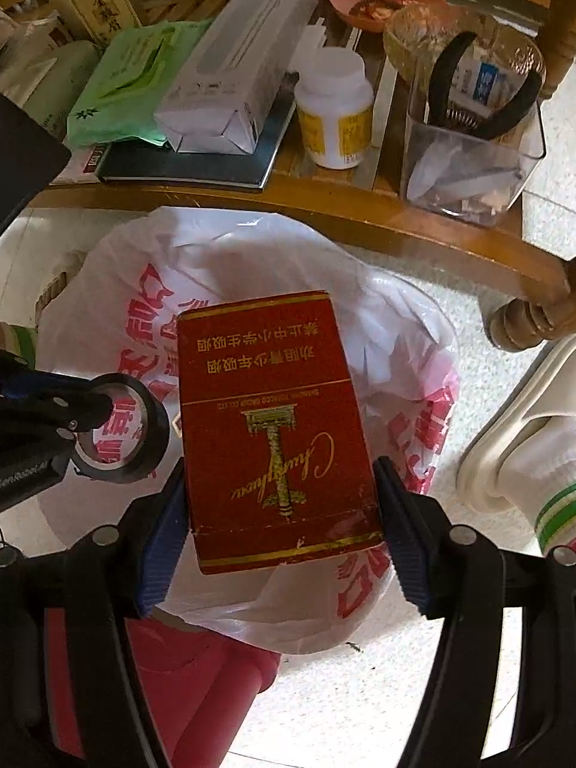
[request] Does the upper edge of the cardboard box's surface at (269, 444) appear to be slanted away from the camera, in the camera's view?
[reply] yep
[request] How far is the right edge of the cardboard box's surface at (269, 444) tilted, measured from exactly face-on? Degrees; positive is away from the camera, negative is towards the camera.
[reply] -3
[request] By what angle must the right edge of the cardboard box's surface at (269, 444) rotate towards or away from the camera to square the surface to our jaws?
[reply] 0 deg
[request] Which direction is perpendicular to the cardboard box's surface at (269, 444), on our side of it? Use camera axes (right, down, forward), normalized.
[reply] x=0.00, y=-0.35, z=-0.94
